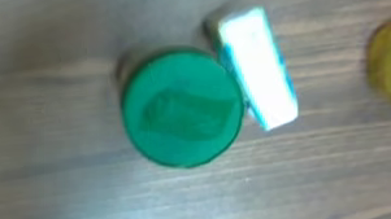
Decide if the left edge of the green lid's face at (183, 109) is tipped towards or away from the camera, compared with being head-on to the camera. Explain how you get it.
Normal (right, down, forward): [0.21, 0.25, -0.94]
Result: Towards.
